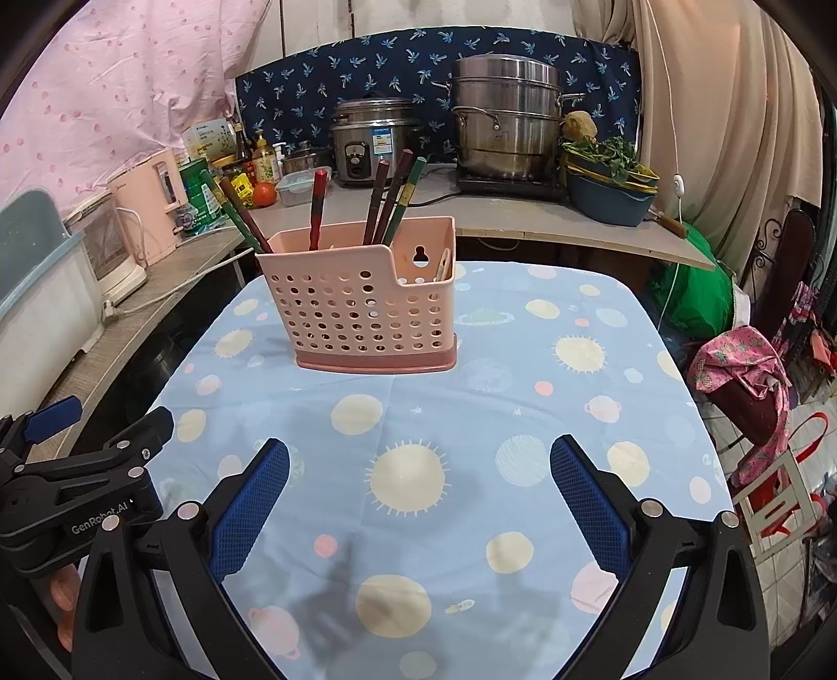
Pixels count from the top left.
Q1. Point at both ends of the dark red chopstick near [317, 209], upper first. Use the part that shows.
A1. [322, 168] and [313, 250]

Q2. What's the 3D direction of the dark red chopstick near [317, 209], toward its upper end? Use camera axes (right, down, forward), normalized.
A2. x=0.30, y=-0.44, z=-0.85

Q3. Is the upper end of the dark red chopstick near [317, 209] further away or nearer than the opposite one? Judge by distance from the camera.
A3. nearer

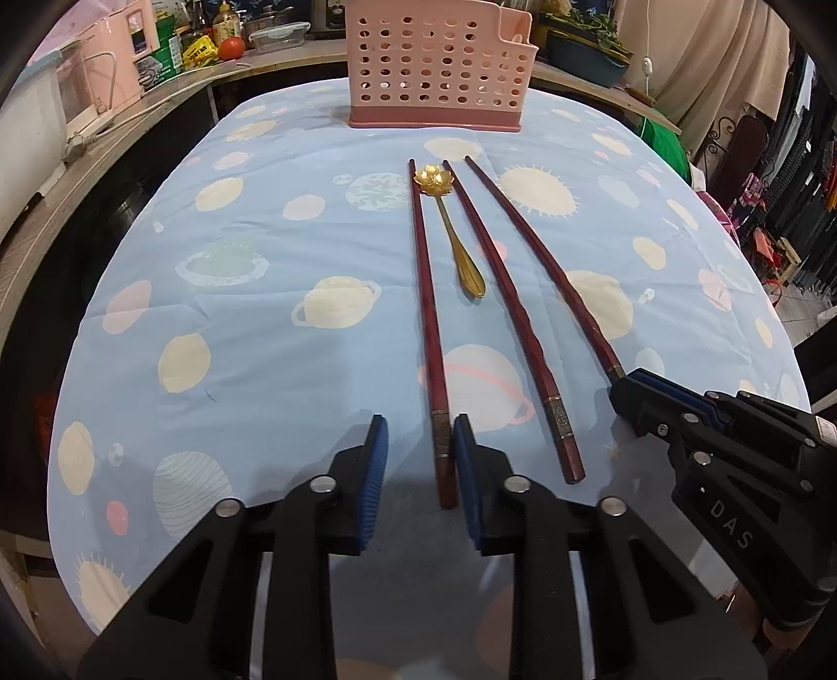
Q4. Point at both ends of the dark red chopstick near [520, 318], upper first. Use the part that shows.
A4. [444, 161] and [577, 482]

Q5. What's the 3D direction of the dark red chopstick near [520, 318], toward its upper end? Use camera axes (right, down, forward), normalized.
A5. x=-0.19, y=-0.85, z=0.48

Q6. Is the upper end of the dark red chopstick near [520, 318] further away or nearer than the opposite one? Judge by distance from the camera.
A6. further away

